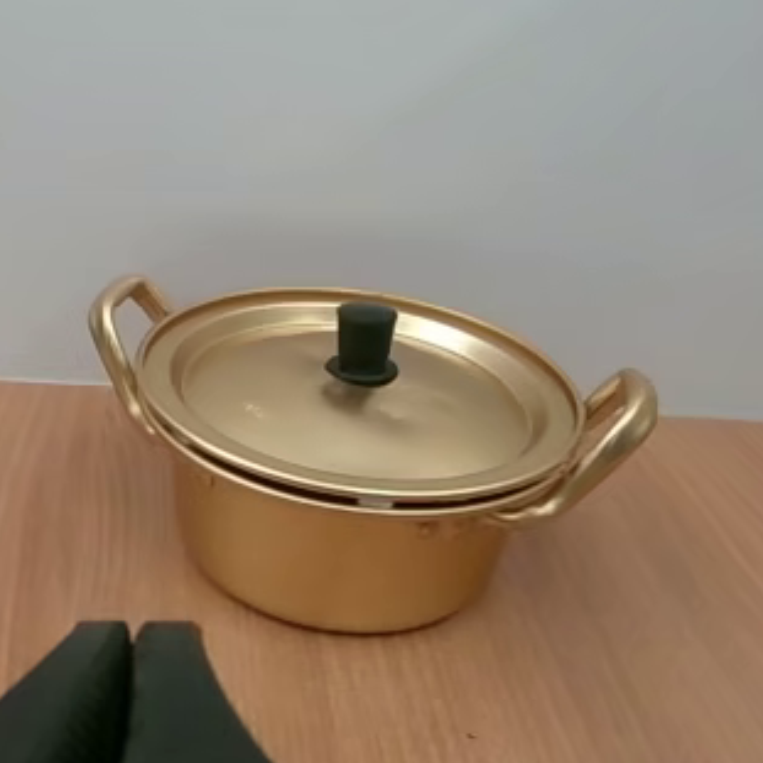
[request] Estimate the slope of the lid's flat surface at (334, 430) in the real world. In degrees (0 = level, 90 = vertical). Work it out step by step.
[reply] Normal (right, down, forward): (0.13, -0.89, -0.44)
Up: (0.14, -0.89, -0.43)
Result: 1 degree
